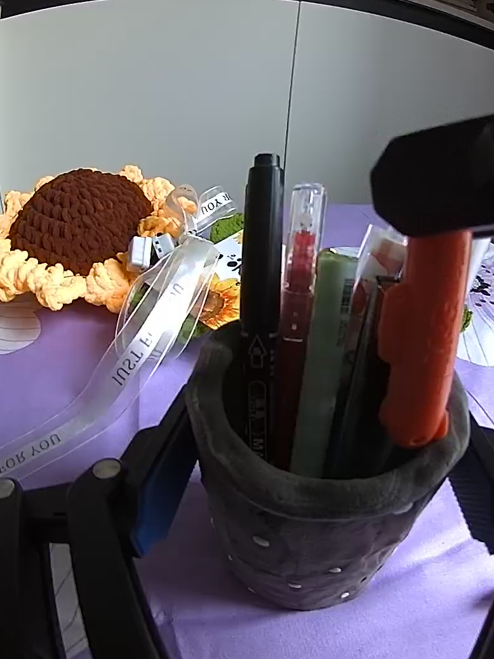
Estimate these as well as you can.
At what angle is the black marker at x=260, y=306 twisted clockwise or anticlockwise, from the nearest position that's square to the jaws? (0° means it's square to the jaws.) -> clockwise by 2°
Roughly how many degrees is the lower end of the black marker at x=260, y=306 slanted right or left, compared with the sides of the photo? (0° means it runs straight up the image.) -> left by 2°
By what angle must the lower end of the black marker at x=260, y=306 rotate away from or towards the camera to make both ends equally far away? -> turn it towards the camera by 7°
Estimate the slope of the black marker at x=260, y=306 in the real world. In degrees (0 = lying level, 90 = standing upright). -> 63°
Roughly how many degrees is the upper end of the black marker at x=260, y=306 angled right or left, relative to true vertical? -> 0°
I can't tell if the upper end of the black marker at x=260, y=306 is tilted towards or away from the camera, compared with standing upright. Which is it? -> away from the camera
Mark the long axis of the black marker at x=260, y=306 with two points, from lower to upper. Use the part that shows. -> x=259, y=458 and x=267, y=153
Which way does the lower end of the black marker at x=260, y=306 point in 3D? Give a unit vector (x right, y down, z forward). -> (-0.02, 0.99, 0.17)
